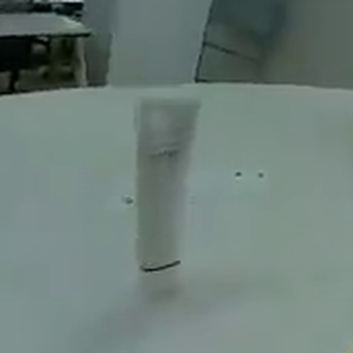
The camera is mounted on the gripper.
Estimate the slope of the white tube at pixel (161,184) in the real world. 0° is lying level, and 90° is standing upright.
85 degrees.
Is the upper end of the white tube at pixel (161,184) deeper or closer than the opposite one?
Closer.
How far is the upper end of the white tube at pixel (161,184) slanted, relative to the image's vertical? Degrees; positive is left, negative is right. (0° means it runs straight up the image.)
-3
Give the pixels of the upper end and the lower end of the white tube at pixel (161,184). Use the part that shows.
(168,96) and (158,272)
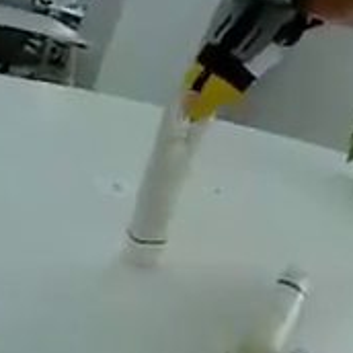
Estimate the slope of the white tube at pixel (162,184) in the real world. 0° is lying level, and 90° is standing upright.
88 degrees.
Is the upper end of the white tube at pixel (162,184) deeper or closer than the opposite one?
Closer.
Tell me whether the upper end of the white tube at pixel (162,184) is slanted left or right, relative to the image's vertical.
Right.
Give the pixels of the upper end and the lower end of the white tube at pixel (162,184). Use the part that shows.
(190,104) and (136,264)
